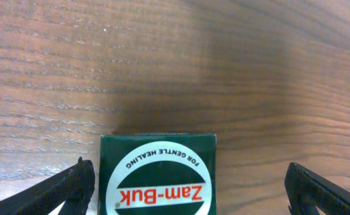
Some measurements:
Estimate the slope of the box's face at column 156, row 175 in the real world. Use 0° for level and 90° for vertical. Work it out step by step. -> Normal (right, down, forward): [0.16, -0.07, -0.99]
Up: [0.15, -0.12, -0.98]
Result: 3 deg.
